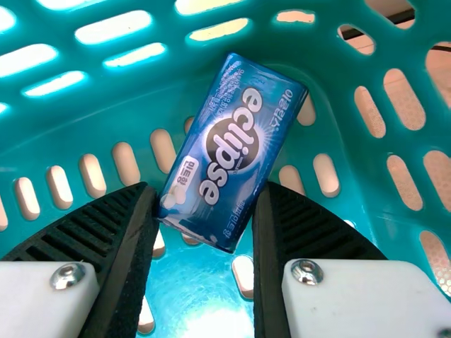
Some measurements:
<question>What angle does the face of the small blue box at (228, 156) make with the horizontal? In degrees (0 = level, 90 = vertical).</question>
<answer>1 degree.</answer>
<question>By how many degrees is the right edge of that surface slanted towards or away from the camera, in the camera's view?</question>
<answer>1 degree towards.</answer>
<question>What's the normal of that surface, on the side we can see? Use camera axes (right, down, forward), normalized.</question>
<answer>(-0.03, 0.04, -1.00)</answer>
